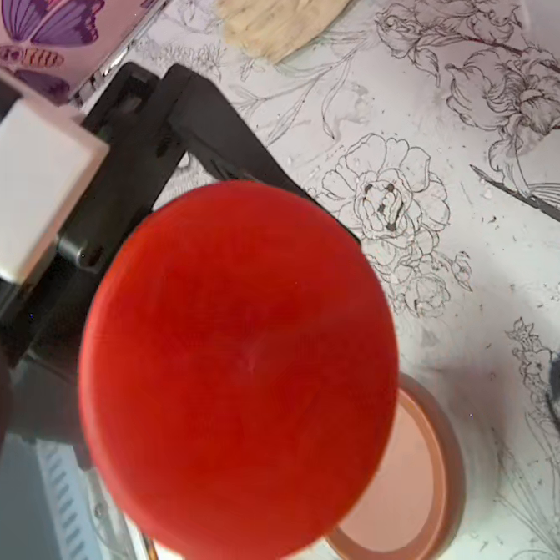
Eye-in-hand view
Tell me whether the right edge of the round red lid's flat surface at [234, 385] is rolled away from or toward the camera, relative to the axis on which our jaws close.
away from the camera
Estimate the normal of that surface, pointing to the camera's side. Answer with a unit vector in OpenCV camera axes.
(0.14, 0.02, -0.99)
